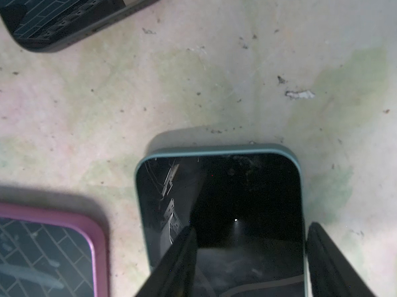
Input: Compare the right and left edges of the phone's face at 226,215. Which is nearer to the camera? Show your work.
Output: Normal (right, down, forward): x=-0.26, y=0.33, z=-0.91
Result: the right edge
